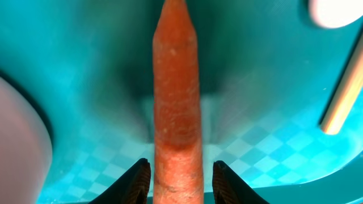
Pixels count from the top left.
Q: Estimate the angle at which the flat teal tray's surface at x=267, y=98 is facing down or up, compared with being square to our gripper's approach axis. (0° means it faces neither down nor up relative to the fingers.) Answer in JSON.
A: {"direction": "down", "degrees": 7}
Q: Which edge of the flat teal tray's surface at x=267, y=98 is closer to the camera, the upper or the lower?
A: upper
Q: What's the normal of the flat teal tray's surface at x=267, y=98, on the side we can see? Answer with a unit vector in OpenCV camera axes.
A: x=-0.01, y=0.54, z=-0.84
